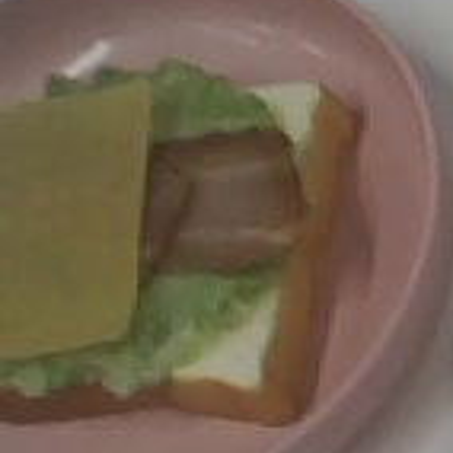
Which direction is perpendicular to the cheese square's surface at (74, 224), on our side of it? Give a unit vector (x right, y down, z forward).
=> [-0.48, -0.54, -0.69]
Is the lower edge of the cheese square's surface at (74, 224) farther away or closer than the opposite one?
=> closer
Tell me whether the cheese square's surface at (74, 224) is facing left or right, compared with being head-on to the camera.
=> left
